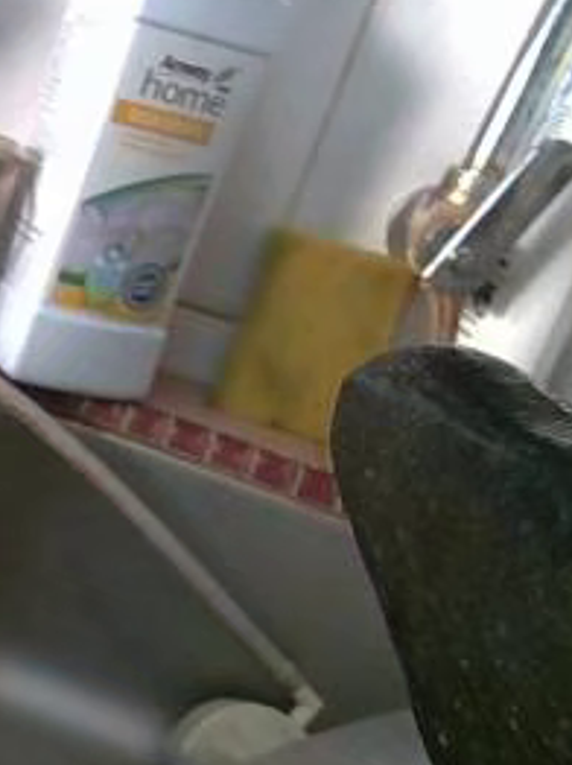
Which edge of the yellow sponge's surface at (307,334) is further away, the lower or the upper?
Lower.
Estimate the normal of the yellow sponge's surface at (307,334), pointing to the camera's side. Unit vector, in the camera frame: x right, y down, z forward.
[0.05, 0.20, -0.98]
